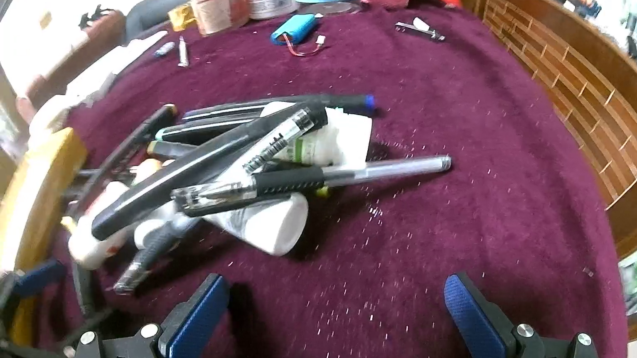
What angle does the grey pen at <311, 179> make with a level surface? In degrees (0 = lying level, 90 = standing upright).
19 degrees

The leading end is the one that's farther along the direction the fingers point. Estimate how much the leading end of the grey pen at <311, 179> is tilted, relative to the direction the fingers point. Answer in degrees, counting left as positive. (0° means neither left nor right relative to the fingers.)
-63

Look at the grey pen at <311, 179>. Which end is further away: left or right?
right

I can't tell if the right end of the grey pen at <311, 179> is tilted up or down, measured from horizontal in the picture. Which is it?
up

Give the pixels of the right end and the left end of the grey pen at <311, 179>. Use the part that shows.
<451, 161> and <172, 203>

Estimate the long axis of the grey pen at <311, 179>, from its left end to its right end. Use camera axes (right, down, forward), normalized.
(0.92, -0.14, 0.38)

